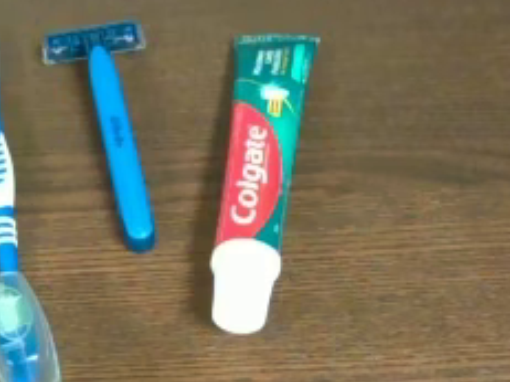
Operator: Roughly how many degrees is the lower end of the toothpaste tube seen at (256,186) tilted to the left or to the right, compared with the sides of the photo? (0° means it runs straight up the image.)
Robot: To the left by 8°
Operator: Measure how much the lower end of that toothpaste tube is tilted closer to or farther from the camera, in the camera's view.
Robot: Closer to the camera by 46°
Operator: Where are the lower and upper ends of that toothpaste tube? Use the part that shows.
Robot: (235,333) and (279,33)
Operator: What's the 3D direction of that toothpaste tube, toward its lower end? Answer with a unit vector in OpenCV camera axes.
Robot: [-0.10, 0.72, -0.69]
